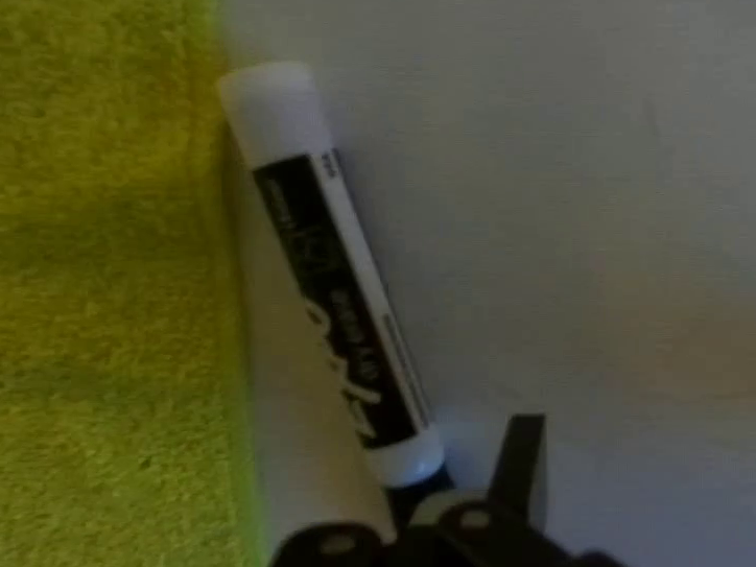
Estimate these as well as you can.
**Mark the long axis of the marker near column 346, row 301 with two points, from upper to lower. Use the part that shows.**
column 254, row 66 and column 430, row 515

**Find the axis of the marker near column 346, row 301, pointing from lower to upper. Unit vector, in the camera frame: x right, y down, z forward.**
[-0.33, -0.94, -0.11]

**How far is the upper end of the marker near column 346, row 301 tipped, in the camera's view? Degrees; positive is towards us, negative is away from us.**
7

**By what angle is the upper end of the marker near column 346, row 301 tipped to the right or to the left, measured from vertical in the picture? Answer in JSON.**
{"direction": "left", "degrees": 21}

